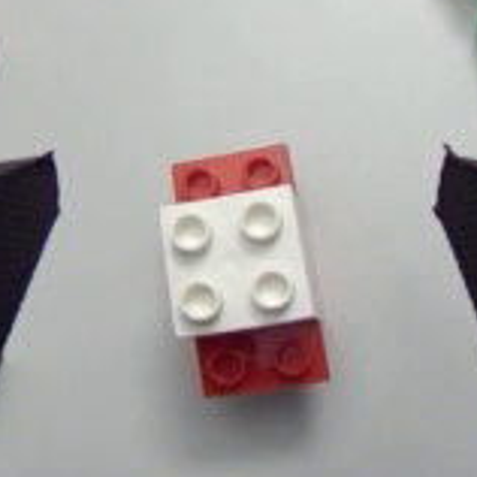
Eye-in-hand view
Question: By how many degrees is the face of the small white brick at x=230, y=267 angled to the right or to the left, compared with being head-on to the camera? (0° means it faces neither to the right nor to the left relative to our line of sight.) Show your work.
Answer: Normal (right, down, forward): (-0.12, -0.19, -0.97)
Result: Left by 8°.

